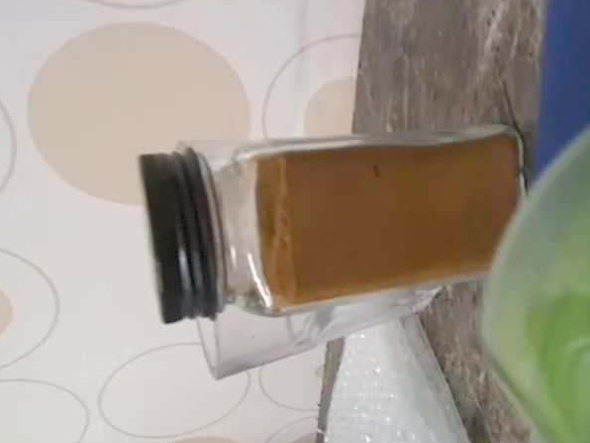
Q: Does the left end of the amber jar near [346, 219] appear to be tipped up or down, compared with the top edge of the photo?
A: down
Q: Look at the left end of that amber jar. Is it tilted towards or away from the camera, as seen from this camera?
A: towards
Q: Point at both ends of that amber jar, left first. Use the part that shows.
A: [151, 251] and [526, 189]
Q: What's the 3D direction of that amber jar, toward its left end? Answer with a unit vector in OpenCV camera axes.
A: x=-0.97, y=0.16, z=-0.18
